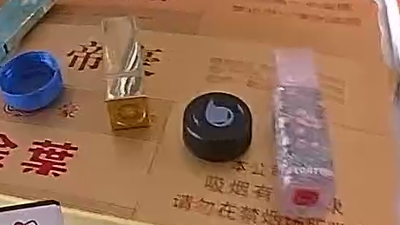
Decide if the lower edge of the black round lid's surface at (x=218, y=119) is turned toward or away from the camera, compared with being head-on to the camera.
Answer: Toward
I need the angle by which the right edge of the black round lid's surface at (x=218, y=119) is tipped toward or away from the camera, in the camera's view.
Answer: 2 degrees toward
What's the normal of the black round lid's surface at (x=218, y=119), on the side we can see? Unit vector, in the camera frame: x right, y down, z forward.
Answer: x=-0.05, y=-0.65, z=-0.76
